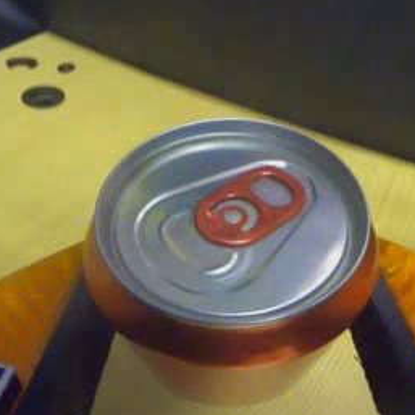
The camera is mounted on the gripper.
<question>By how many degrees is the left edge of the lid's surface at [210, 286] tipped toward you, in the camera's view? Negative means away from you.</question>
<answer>-2</answer>
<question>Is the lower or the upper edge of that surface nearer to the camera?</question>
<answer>lower</answer>
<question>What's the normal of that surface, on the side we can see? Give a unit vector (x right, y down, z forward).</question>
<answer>[-0.03, -0.38, -0.93]</answer>
